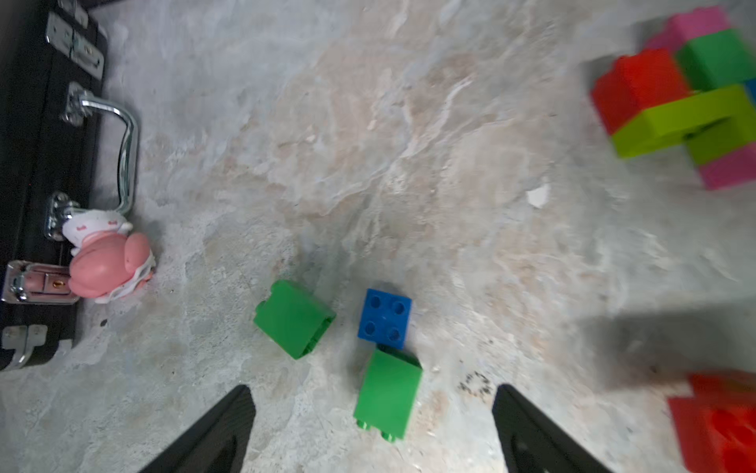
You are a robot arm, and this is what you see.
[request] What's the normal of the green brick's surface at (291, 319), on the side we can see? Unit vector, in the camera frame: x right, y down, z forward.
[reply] x=-0.08, y=-0.22, z=-0.97
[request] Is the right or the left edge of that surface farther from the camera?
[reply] left
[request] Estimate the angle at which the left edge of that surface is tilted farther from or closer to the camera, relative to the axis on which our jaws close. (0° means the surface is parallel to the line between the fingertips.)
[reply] farther by 6 deg
